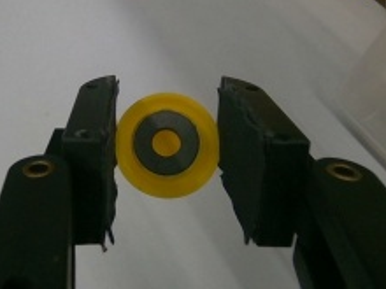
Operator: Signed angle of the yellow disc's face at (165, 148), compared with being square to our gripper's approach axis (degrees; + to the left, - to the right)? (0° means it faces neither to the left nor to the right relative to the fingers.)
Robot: 0
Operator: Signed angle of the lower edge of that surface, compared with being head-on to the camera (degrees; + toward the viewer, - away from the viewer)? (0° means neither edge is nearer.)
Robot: 1
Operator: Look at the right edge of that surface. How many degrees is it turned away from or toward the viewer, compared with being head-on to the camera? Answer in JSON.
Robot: {"direction": "away", "degrees": 6}
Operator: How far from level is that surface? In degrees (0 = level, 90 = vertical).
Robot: 20 degrees
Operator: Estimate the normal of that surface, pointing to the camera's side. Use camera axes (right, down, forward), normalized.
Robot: [0.17, -0.02, -0.99]
